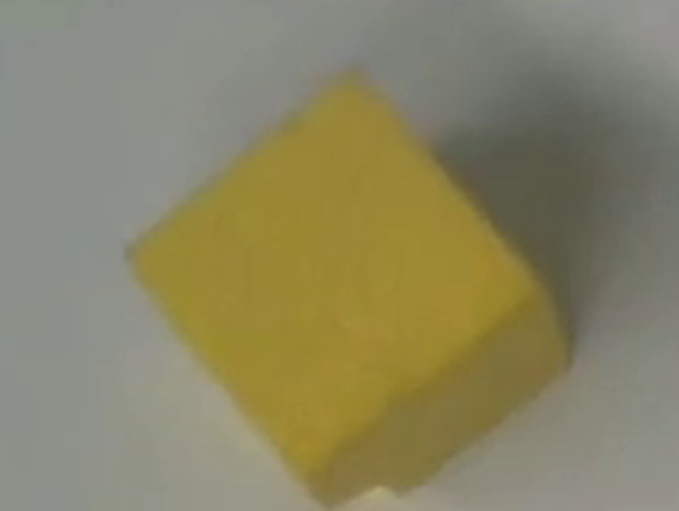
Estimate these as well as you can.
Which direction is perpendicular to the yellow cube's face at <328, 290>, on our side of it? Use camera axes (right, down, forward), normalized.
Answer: (-0.16, -0.27, -0.95)
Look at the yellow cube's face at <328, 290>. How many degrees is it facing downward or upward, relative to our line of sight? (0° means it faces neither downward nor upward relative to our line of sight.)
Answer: up by 15°
